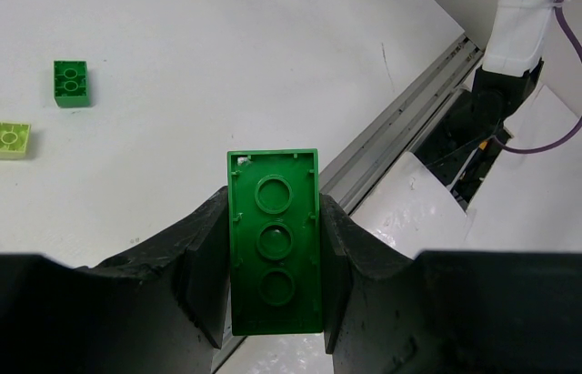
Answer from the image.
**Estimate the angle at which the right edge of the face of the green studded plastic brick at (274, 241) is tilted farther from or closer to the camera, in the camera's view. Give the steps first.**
Normal (right, down, forward): [0.06, -0.02, -1.00]
Result: Farther by 1 deg

